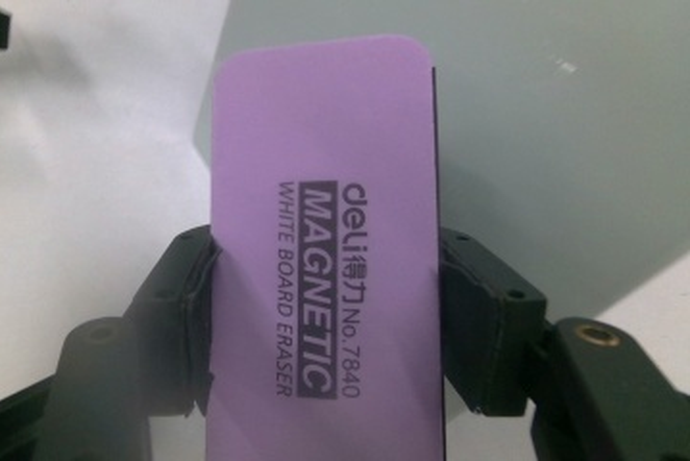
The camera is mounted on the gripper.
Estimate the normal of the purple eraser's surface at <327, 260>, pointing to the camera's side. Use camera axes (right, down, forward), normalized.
[-0.06, -0.15, -0.99]
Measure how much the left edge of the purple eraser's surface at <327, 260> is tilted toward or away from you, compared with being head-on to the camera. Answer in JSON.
{"direction": "away", "degrees": 6}
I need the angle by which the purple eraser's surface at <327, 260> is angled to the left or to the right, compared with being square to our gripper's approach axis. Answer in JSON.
{"direction": "left", "degrees": 14}
